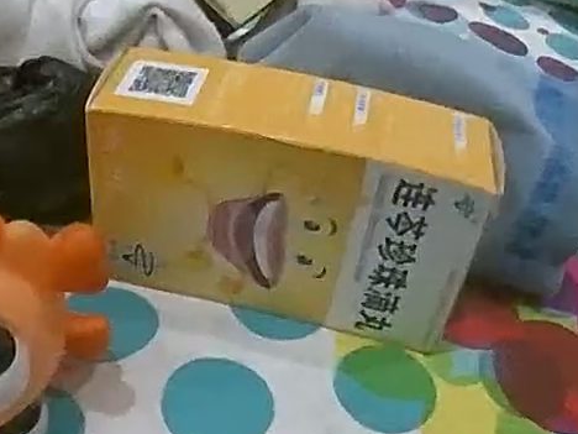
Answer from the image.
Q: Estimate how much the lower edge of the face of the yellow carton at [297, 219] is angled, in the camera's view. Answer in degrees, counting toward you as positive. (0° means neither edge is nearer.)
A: -38
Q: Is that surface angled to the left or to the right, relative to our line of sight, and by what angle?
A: 11° left
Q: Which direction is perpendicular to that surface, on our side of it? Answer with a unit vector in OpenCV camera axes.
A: x=-0.16, y=0.60, z=-0.78
